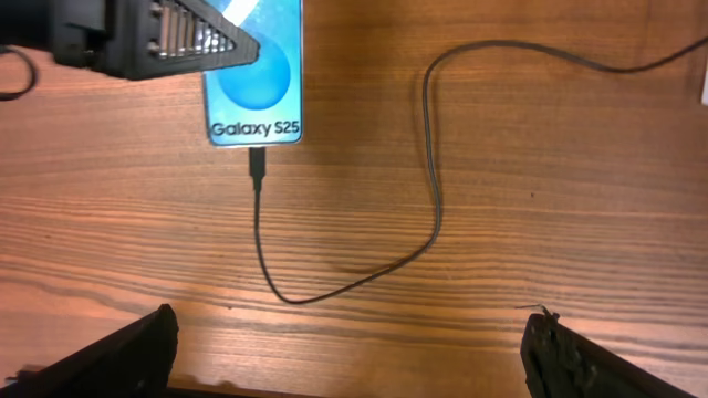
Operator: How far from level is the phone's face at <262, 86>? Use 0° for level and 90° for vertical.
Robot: 17°.
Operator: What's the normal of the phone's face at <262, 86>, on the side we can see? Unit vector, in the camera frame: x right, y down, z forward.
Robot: (0.03, 0.34, -0.94)
